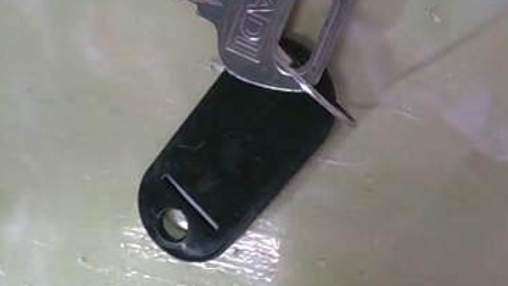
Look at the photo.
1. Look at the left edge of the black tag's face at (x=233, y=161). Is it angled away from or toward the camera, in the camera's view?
away from the camera
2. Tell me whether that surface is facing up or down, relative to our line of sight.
down
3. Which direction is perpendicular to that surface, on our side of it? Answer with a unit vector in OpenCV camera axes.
[-0.41, 0.13, -0.90]
